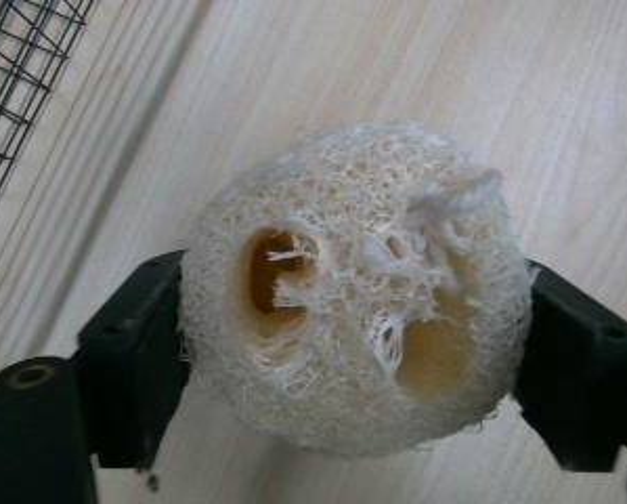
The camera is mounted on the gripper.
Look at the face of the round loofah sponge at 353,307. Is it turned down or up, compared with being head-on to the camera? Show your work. Normal (right, down, forward): x=-0.03, y=0.16, z=-0.99
Result: down
